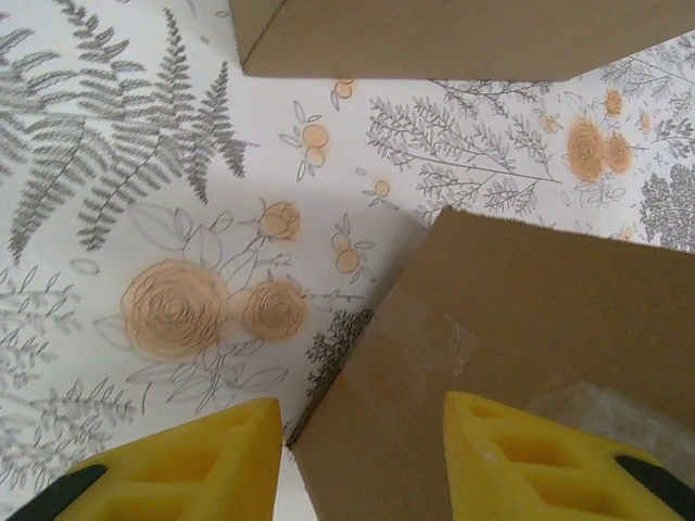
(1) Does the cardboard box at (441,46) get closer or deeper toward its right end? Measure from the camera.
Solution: deeper
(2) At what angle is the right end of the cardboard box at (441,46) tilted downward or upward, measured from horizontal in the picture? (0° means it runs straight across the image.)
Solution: 0°
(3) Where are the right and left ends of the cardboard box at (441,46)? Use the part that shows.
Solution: (688,45) and (235,48)
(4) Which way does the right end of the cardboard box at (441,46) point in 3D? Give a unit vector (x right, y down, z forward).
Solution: x=0.92, y=-0.19, z=0.35
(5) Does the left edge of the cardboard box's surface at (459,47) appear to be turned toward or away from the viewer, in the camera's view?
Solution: toward
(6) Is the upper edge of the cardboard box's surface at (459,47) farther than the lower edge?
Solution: no
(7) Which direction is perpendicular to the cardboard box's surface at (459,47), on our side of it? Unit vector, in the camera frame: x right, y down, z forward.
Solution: x=0.16, y=0.98, z=0.11
